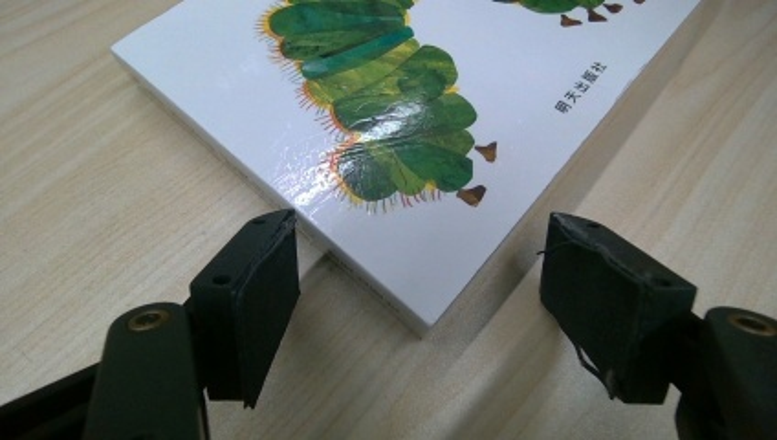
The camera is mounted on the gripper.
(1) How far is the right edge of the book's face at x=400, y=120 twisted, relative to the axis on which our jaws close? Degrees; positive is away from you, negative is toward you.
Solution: 0
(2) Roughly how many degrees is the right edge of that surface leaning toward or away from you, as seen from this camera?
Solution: away by 2°
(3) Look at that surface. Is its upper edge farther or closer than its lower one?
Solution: farther
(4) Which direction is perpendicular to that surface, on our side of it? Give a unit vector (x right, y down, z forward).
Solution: [0.01, -0.41, -0.91]
